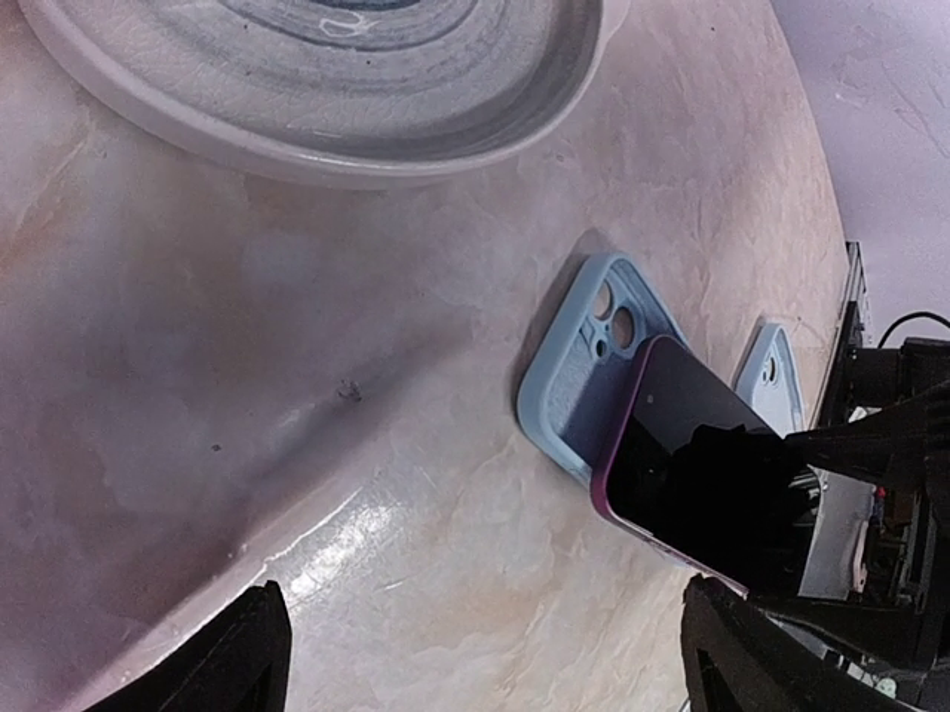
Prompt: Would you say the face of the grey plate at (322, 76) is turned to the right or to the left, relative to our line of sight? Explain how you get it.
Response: Normal (right, down, forward): x=0.63, y=0.02, z=-0.78
Result: right

